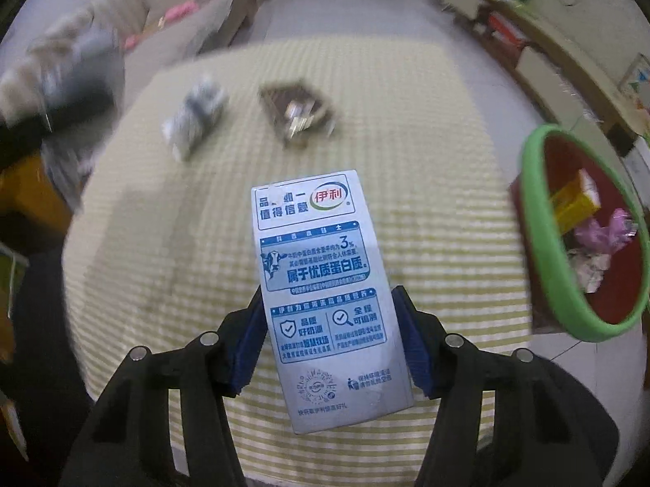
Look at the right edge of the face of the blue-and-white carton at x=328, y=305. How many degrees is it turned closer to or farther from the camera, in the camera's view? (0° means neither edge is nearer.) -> farther by 3 degrees
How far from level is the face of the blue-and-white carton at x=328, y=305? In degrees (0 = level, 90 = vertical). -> 7 degrees
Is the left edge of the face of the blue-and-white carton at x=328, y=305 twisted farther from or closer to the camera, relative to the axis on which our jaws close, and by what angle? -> closer by 3 degrees
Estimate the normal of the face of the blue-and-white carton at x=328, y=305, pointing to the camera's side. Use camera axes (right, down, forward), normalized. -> [0.03, -0.31, -0.95]
